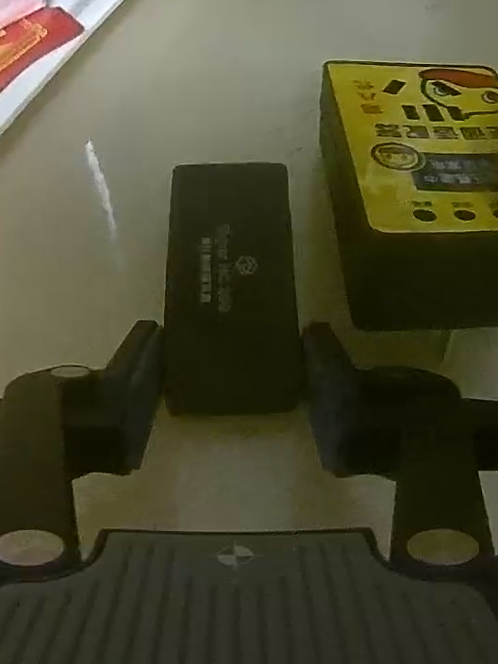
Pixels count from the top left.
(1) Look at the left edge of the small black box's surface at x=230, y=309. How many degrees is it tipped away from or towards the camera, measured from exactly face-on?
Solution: 3 degrees towards the camera
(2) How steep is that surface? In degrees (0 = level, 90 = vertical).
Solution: 4 degrees
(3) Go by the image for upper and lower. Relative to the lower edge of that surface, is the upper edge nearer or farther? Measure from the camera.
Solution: Farther
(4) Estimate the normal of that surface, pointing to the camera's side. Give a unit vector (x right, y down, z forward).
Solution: x=0.07, y=-0.49, z=-0.87
